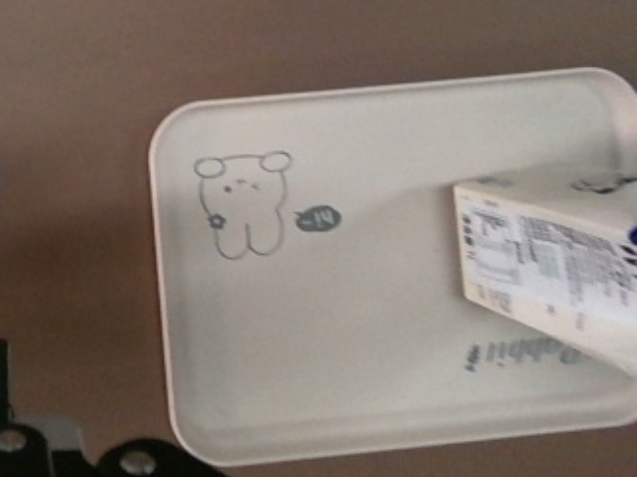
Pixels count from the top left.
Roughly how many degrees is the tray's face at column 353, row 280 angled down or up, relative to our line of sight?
14° down
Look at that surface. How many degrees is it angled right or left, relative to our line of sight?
26° right
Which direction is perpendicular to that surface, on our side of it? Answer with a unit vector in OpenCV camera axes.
x=0.39, y=0.17, z=-0.90
